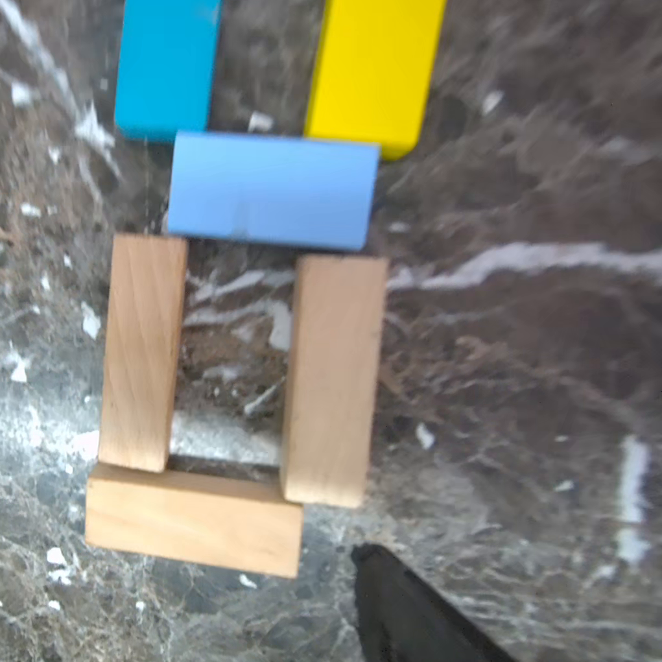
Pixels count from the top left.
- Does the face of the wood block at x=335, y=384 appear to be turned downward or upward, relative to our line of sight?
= Down.
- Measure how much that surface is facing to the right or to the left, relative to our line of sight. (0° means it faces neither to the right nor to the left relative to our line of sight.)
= 12 deg right.
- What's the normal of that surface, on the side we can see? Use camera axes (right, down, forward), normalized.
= [0.20, 0.13, -0.97]
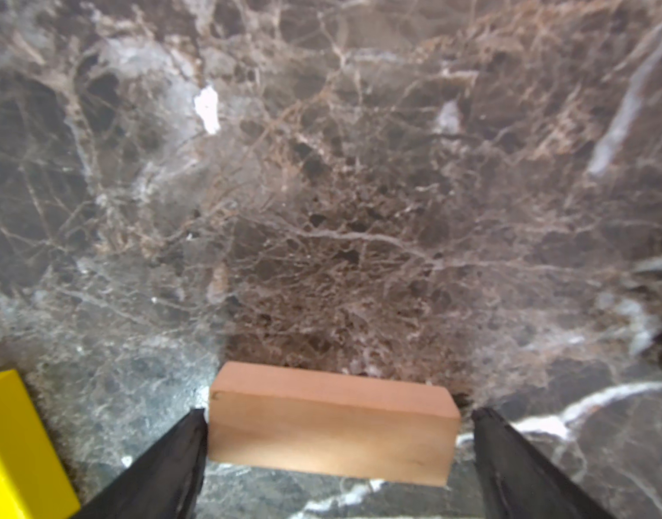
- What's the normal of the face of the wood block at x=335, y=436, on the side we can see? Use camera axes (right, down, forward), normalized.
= [-0.03, 0.17, -0.98]
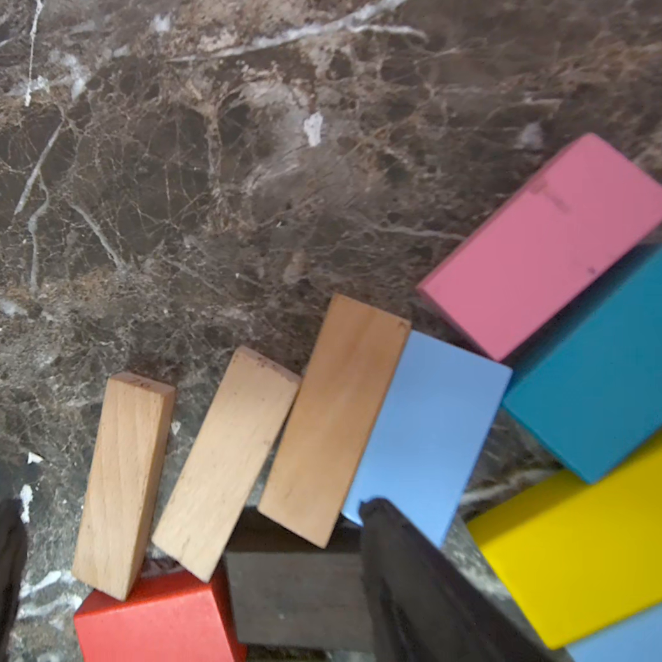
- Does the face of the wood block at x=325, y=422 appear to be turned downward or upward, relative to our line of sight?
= Down.
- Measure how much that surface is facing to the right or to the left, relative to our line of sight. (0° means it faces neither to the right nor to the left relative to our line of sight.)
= 3 deg right.
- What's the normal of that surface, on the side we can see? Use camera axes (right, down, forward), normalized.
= [0.08, 0.09, -0.99]
